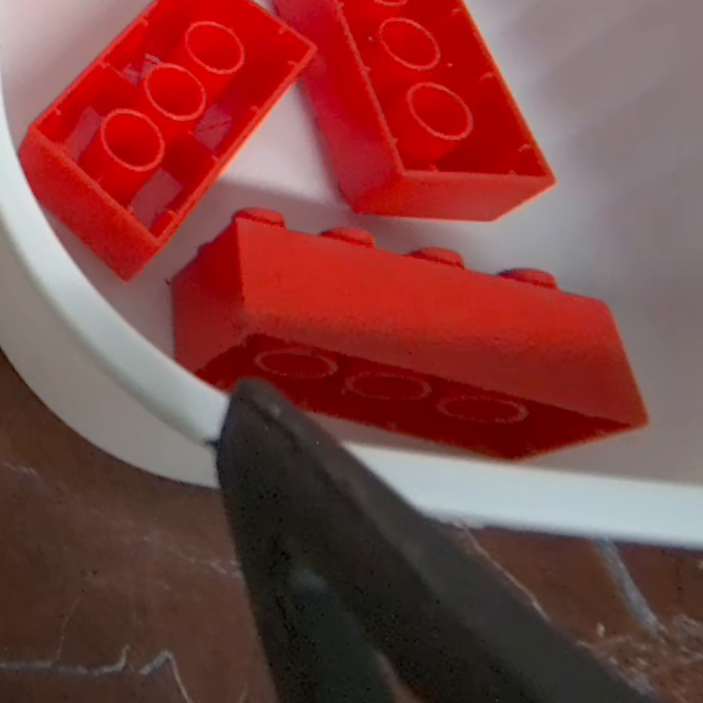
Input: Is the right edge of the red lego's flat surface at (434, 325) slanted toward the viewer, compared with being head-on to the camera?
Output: No
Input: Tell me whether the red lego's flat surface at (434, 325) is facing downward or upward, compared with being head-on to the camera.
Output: Up
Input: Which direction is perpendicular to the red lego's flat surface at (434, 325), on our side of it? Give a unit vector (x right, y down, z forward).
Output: x=0.47, y=-0.23, z=-0.85
